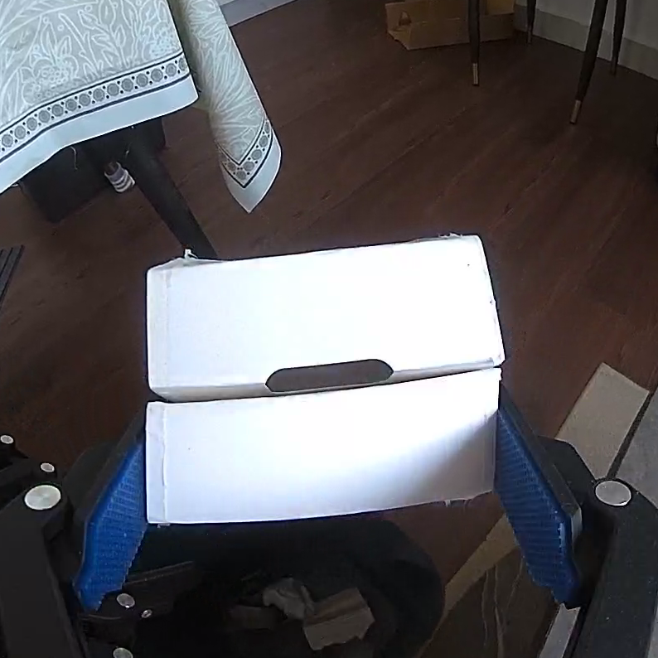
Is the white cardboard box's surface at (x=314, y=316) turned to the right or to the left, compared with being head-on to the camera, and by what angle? 0°.
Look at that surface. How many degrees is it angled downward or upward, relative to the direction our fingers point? Upward by 33°.
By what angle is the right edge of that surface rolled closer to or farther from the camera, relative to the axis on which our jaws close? Farther from the camera by 1°.
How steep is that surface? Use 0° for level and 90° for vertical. 27°.
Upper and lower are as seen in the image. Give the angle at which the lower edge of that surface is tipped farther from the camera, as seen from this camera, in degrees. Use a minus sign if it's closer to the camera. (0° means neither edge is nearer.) -12
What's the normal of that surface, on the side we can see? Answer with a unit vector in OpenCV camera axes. (0.03, -0.18, -0.98)
